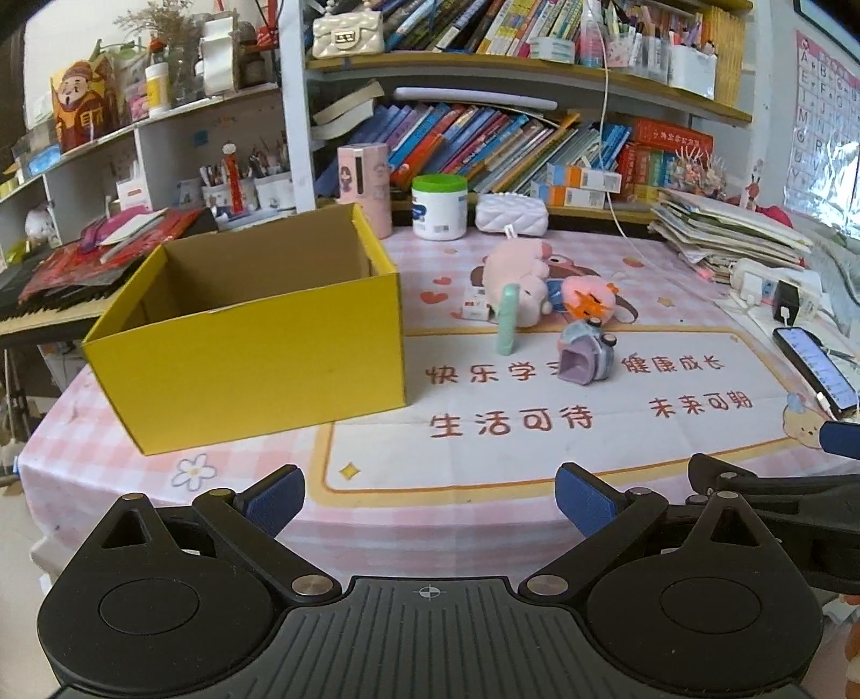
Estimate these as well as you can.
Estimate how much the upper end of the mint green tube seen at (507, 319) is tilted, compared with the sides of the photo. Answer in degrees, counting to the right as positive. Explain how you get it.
Ends: upper (510, 282); lower (503, 355)
Result: 6
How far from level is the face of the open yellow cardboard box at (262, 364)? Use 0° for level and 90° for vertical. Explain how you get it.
Normal (right, down, forward): x=0.29, y=0.55, z=-0.78
Up: x=-0.01, y=-0.82, z=-0.58
Result: 90 deg.
